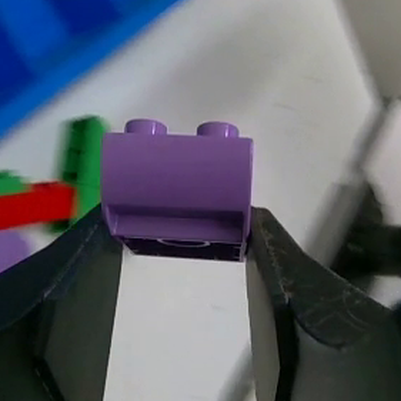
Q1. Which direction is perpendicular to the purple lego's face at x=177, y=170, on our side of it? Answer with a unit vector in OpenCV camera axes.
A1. x=-0.11, y=0.10, z=-0.99

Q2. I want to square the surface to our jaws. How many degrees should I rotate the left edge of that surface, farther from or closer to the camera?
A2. turn it 5 deg closer to the camera

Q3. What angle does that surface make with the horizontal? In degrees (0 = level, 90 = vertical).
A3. 56 deg

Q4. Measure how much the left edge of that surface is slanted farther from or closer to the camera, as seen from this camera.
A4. 8 deg farther from the camera

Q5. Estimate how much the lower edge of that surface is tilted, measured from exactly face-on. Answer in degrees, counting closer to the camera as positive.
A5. -3

